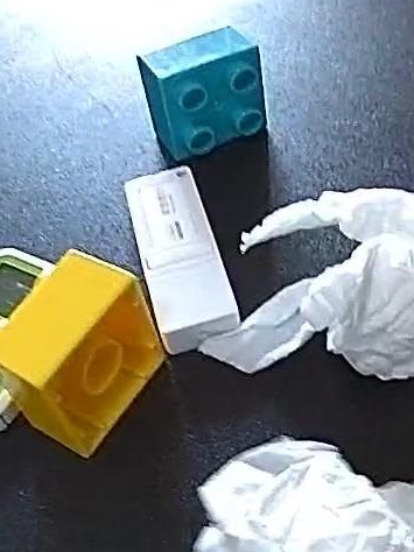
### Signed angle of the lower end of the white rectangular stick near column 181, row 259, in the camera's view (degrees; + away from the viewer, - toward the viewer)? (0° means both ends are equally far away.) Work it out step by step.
Ends: lower column 205, row 346; upper column 157, row 171
Axis, upper to lower (right, down, forward): [0.22, 0.71, -0.67]
Result: -45

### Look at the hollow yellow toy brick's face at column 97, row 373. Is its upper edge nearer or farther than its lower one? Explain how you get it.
Normal (right, down, forward): [0.80, 0.34, -0.50]
Result: Nearer.

